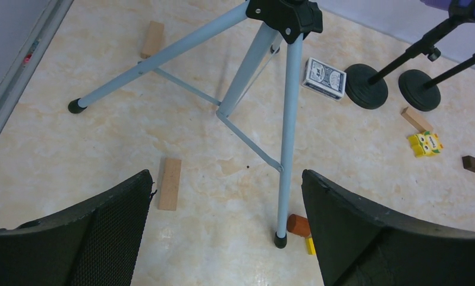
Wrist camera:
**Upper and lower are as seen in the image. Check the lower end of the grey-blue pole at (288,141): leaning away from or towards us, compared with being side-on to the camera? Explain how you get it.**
Ends: lower (280,247); upper (295,34)
Axis, upper to lower (right, down, forward): x=0.05, y=0.83, z=0.56
Result: away from us

